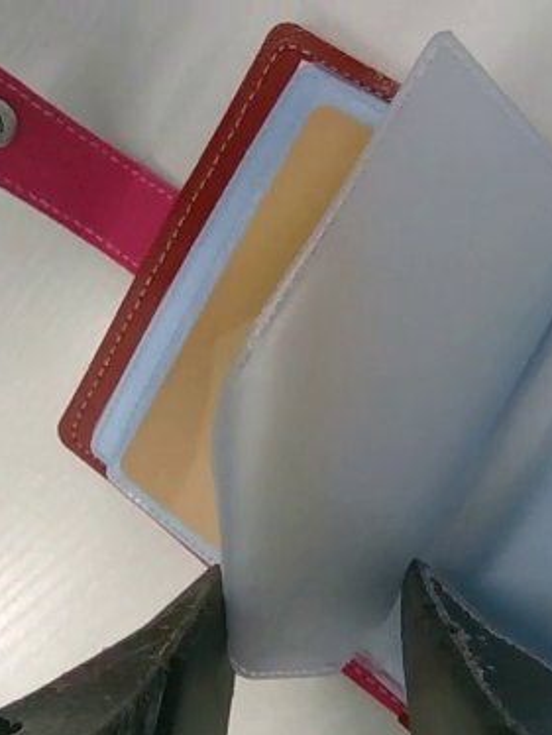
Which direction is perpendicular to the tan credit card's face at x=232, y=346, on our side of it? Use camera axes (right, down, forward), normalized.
x=-0.50, y=-0.15, z=-0.85
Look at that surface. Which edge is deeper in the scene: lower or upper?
the upper edge
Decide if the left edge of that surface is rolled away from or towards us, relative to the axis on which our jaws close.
away from us
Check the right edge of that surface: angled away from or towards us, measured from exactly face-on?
towards us
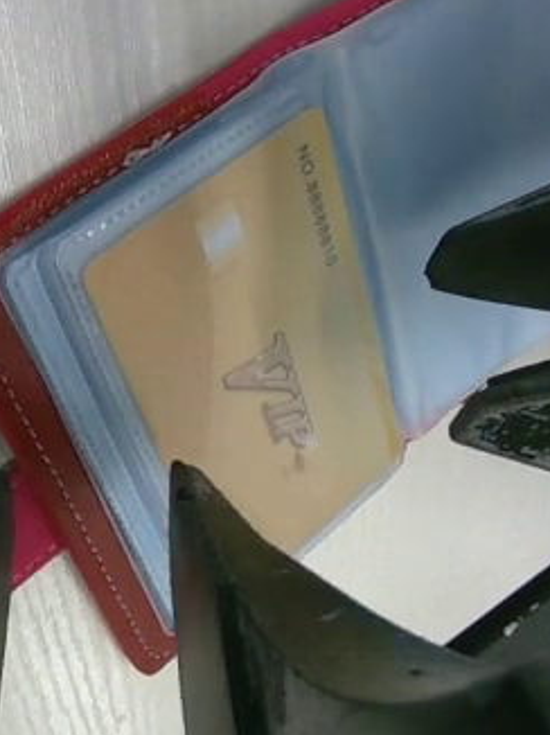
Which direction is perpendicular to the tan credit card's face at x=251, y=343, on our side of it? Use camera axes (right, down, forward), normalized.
x=0.68, y=0.30, z=-0.67
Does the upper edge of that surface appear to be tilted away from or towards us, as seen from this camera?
towards us
